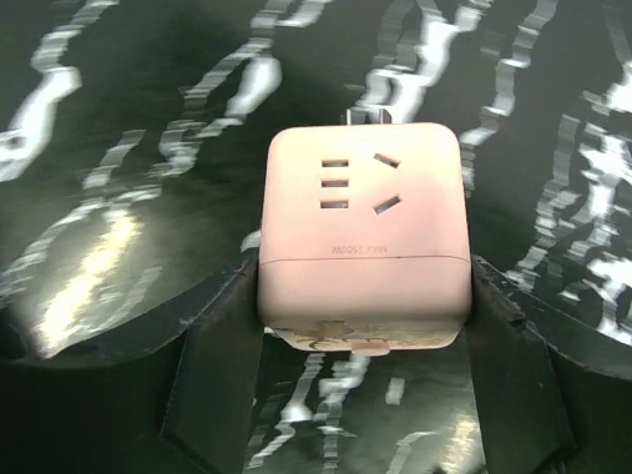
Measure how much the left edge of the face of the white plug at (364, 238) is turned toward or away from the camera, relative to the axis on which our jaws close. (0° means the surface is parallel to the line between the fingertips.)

2 degrees away

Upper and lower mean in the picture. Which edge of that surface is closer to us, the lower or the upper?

Lower

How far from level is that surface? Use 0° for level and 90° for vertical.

21 degrees

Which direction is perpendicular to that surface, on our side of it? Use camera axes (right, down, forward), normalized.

[-0.14, -0.29, -0.95]

